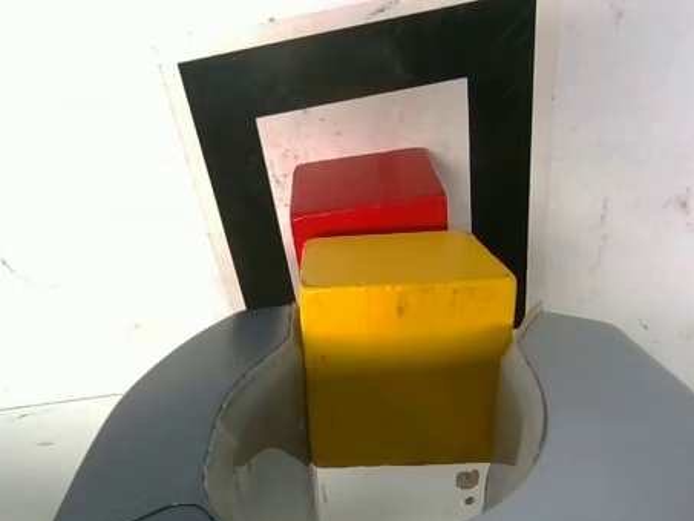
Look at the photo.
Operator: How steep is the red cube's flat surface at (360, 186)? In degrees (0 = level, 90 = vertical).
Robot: 89°
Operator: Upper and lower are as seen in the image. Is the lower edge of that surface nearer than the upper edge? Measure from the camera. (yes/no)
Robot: yes
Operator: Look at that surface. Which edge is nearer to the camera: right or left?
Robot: right
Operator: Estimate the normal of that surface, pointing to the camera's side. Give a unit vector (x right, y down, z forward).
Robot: x=-0.09, y=-0.90, z=-0.44
